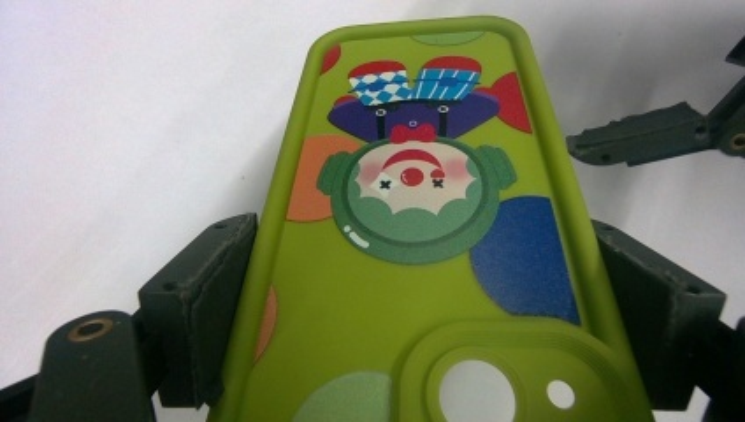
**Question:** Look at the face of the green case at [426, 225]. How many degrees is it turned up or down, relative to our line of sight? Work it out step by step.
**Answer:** Normal (right, down, forward): (-0.13, -0.55, -0.82)
Result: Up by 31°

